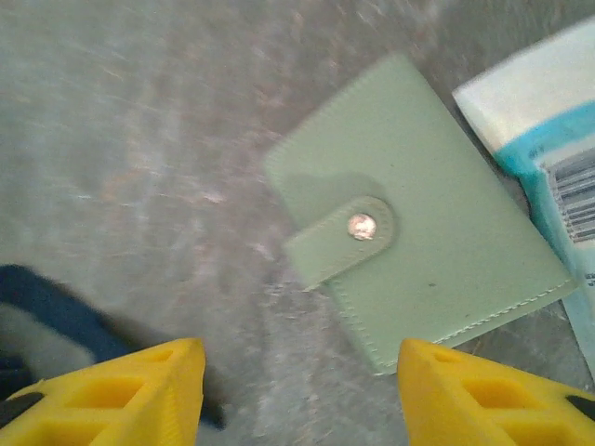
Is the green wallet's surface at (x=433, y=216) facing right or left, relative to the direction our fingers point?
Left.
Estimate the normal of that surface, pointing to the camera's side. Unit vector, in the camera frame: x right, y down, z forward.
(-0.41, -0.11, -0.90)
